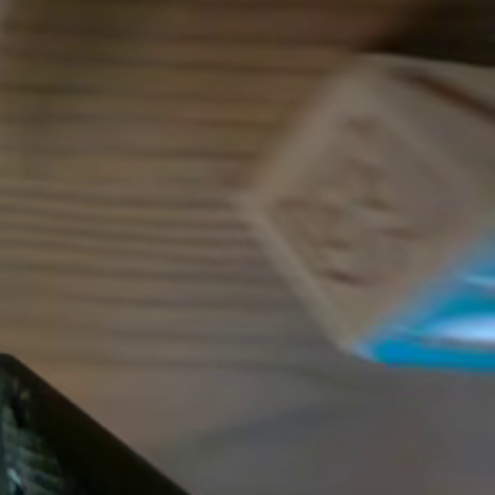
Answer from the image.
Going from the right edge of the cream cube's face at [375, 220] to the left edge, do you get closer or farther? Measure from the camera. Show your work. Normal (right, down, forward): x=-0.79, y=-0.10, z=-0.61
Result: farther
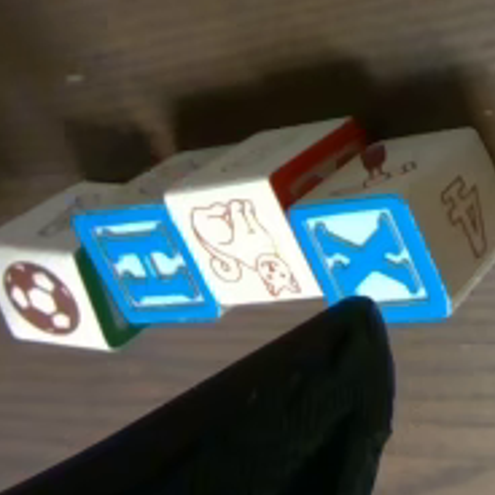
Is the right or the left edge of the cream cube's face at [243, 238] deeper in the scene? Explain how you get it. Normal (right, down, forward): x=-0.65, y=0.45, z=-0.62
Result: left
